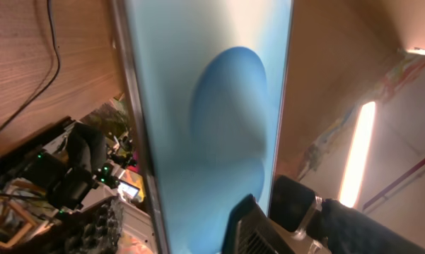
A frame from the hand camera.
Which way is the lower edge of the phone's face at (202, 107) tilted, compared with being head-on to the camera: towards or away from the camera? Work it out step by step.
Normal (right, down, forward): x=0.67, y=0.31, z=-0.67
Result: Away.

